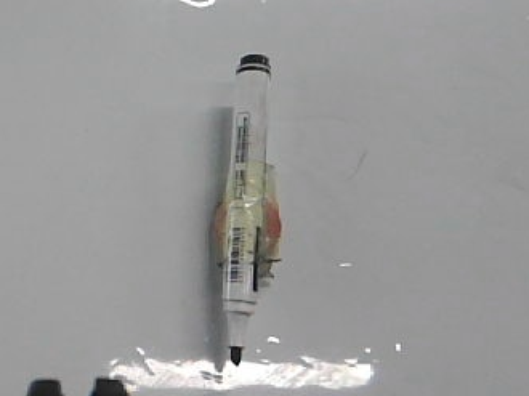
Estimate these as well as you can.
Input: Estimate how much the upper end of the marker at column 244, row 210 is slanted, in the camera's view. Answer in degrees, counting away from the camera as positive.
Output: 15
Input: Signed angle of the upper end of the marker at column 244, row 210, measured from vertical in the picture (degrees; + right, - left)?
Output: 3
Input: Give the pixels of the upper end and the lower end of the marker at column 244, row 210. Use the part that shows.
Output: column 253, row 55 and column 236, row 364
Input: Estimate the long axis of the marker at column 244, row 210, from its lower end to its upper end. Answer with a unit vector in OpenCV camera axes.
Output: (0.05, -0.96, 0.26)
